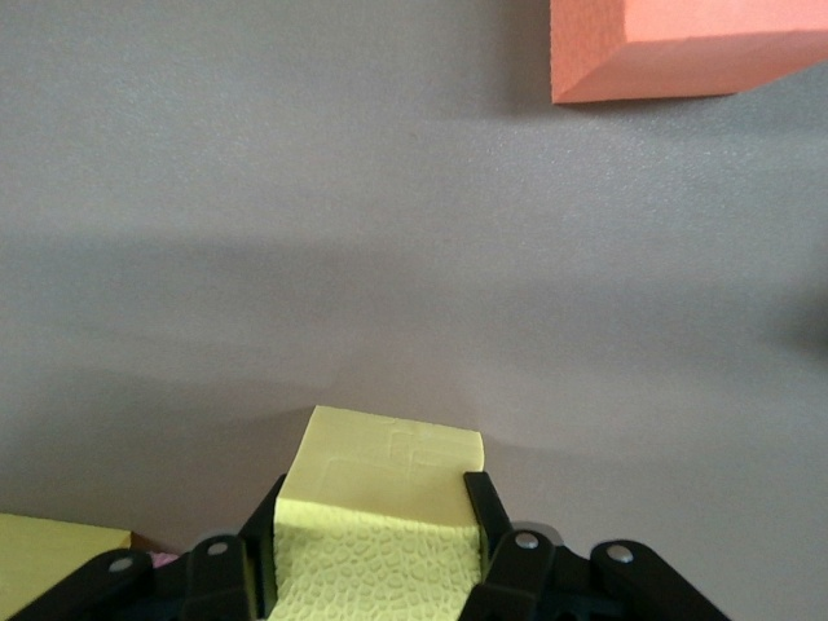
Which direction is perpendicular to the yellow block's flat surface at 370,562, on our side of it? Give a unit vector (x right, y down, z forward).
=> [-0.01, 0.05, -1.00]
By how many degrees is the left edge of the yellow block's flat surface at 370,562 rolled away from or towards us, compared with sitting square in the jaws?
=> Away from us by 1 deg.
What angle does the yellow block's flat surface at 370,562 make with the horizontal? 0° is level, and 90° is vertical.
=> 8 deg.
